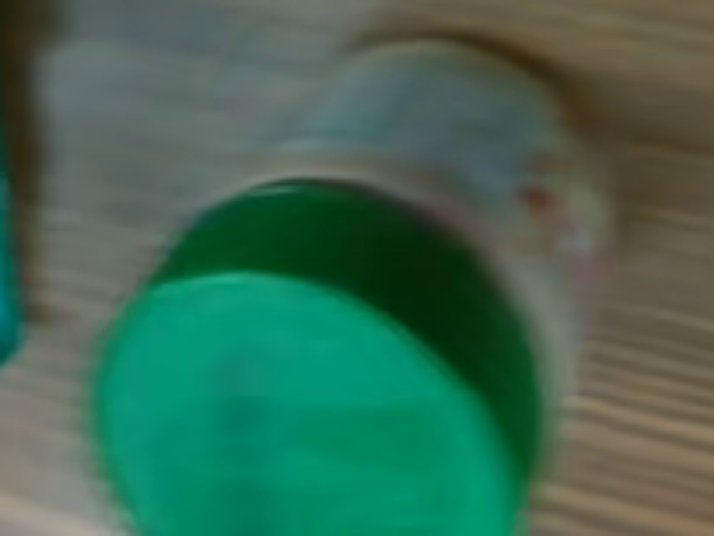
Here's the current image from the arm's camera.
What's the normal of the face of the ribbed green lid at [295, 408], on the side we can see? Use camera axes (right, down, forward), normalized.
[-0.33, 0.54, -0.77]
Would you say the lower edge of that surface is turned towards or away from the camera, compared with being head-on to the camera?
away
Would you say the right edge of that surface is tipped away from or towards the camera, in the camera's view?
towards
